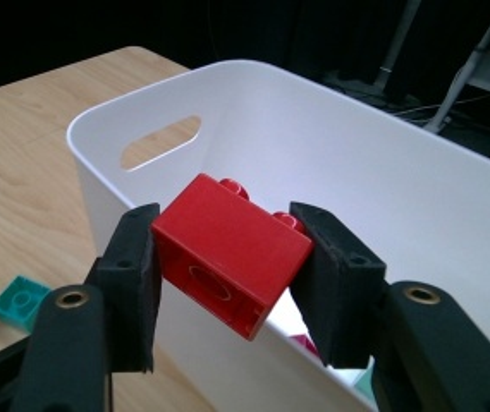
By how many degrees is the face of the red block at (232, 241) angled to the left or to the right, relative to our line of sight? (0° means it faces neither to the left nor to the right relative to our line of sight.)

6 degrees right

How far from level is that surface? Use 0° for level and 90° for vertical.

16 degrees

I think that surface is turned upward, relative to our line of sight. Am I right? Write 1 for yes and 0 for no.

1

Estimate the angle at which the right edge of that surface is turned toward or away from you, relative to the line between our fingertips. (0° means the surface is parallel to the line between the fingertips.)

0 degrees

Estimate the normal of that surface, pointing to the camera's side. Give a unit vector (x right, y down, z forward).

[0.13, -0.50, -0.86]

